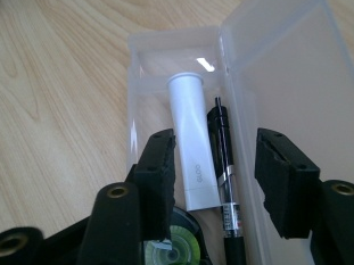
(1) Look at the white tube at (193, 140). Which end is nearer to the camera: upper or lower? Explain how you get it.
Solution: Ends: lower (204, 208); upper (182, 73)
Axis, upper to lower (right, down, forward): x=0.14, y=0.95, z=-0.27
Result: lower
